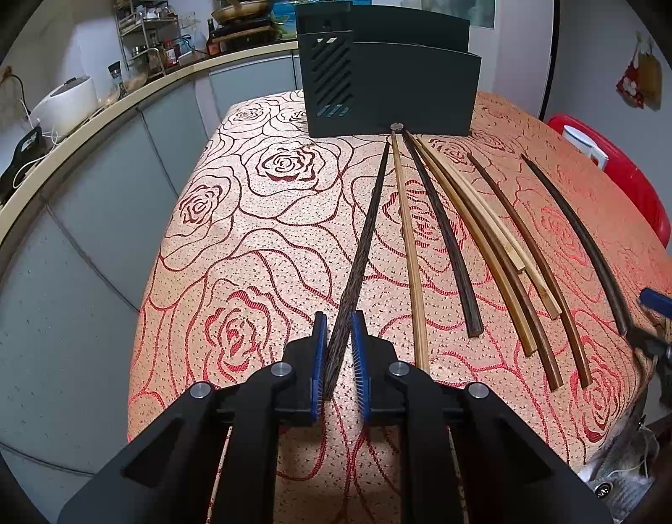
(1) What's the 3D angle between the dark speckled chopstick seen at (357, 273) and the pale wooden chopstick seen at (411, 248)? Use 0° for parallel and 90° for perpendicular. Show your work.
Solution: Ends: upper (388, 141); lower (321, 403)
Axis, lower to upper (right, down, forward): [0.25, -0.76, 0.60]
Other ends: upper (388, 124); lower (420, 374)
Other axis, lower to upper: [0.09, -0.79, 0.61]
Result: 9 deg
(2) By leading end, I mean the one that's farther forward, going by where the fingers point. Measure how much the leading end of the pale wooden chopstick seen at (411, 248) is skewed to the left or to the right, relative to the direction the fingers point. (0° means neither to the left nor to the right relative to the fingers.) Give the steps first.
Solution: Ends: upper (388, 124); lower (420, 374)
Axis, lower to upper (right, down, forward): [0.09, -0.79, 0.61]
Fingers: [-0.01, -0.28, 0.96]
Result: 7 deg right
